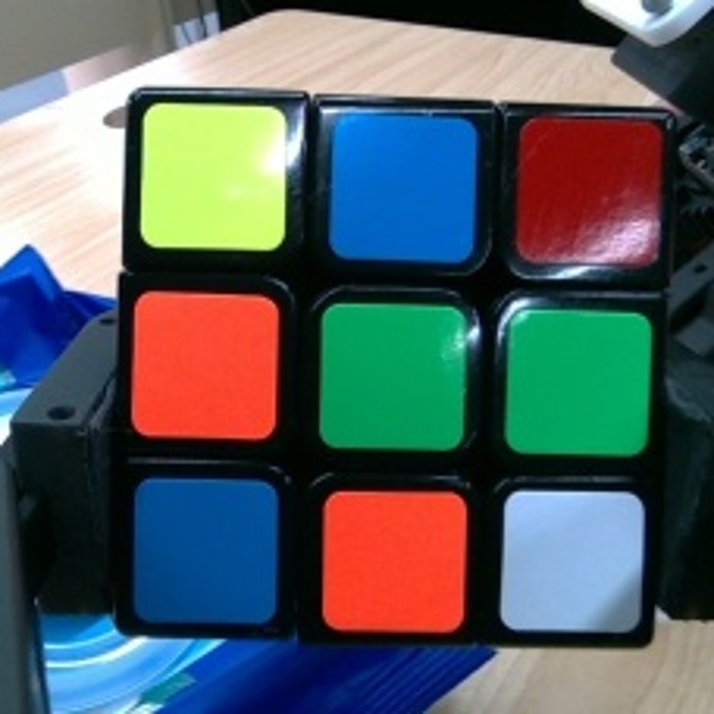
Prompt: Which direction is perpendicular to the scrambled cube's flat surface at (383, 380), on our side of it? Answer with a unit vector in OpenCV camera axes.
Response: (0.05, 0.05, -1.00)

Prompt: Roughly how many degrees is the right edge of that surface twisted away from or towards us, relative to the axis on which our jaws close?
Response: towards us by 3°

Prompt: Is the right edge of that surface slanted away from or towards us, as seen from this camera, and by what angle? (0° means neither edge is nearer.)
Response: away from us by 5°

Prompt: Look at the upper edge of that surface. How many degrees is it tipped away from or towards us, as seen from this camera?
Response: towards us by 5°

